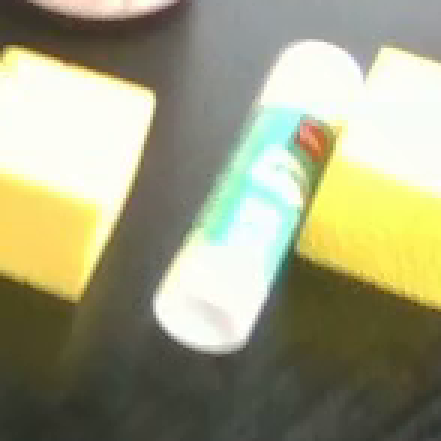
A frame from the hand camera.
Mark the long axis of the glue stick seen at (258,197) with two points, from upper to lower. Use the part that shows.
(330,44) and (189,346)
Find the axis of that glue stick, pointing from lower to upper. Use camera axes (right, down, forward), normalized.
x=0.32, y=-0.71, z=0.63
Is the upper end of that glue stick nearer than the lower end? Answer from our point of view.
No.
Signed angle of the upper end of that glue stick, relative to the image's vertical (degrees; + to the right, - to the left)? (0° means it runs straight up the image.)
25
